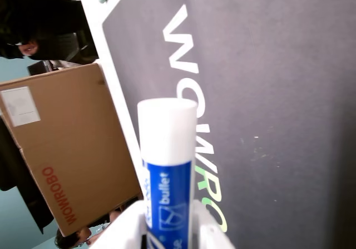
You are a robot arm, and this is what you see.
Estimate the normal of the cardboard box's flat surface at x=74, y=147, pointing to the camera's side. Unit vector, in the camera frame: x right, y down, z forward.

(0.55, 0.15, -0.82)

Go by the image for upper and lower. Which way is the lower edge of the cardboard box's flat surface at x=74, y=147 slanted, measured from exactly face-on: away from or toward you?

away

